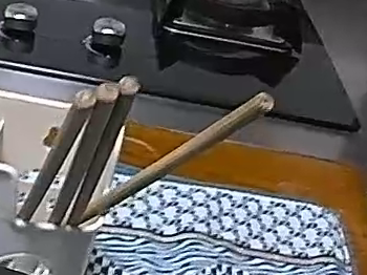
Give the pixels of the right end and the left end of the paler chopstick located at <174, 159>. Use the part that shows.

<271, 95> and <75, 219>

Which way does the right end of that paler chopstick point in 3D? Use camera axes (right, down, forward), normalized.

x=0.64, y=-0.41, z=-0.65

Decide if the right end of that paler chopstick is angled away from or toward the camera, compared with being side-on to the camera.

toward

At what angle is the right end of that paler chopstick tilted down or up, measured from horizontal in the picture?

32 degrees up

